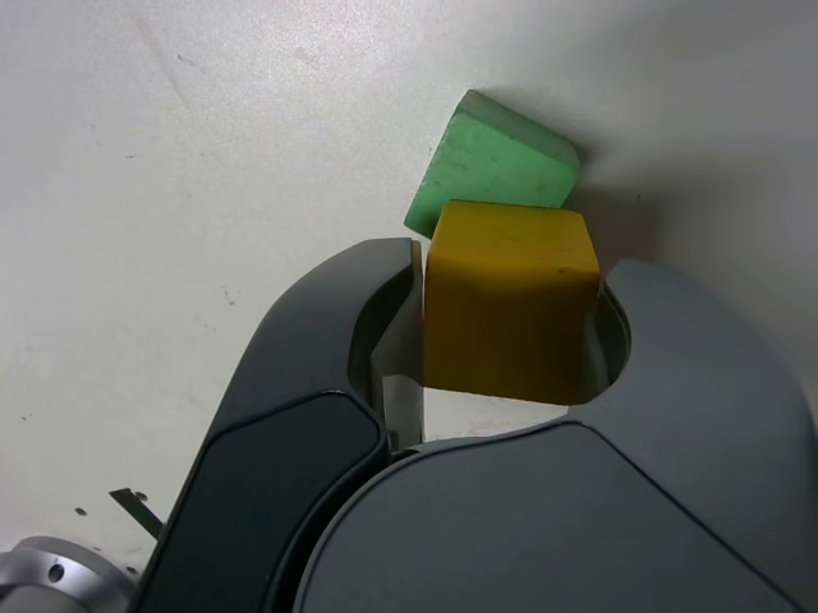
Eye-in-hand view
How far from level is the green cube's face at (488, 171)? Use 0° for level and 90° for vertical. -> 1°.
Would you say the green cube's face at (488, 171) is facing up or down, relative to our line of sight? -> Down.
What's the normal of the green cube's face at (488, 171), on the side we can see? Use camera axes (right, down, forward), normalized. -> [-0.18, 0.48, -0.86]
